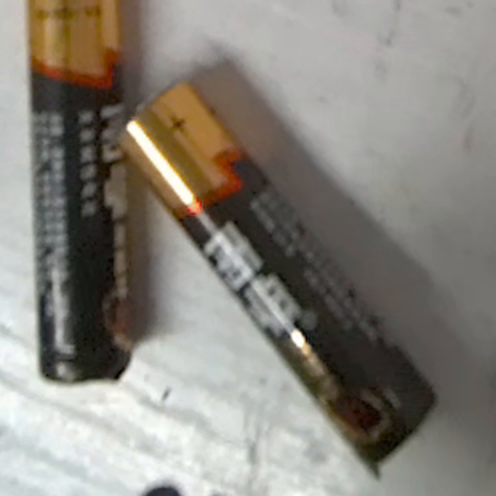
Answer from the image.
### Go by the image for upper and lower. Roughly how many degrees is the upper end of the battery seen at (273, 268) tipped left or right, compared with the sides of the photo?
Left by 38°.

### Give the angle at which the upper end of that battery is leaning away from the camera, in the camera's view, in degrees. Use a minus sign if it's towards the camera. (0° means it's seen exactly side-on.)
-2

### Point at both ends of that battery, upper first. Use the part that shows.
(147, 104) and (406, 439)

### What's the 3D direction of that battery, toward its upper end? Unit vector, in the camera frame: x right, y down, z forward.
[-0.65, -0.76, 0.00]

